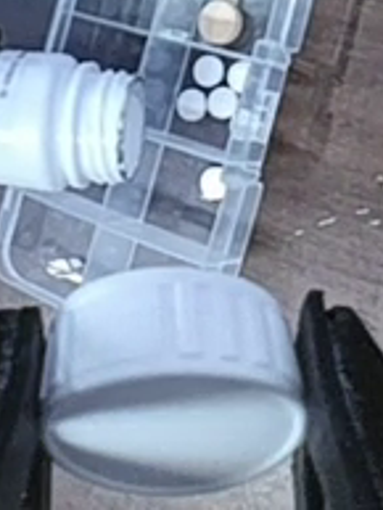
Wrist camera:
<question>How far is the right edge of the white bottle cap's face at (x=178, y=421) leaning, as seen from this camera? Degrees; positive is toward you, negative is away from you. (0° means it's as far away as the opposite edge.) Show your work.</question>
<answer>Normal (right, down, forward): x=0.06, y=0.69, z=-0.72
Result: -5</answer>
